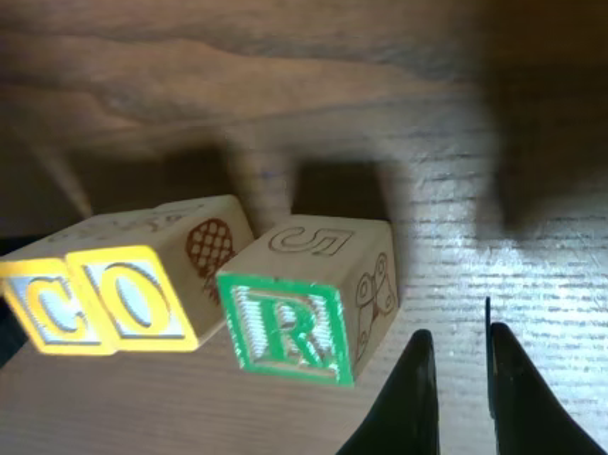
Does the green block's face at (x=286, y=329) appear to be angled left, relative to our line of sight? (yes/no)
Yes.
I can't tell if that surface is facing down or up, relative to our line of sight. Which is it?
Down.
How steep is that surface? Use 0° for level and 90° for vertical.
1°.
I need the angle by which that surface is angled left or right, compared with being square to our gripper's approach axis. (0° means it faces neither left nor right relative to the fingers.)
13° left.
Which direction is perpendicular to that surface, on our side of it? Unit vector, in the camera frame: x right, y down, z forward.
x=-0.49, y=0.41, z=-0.77
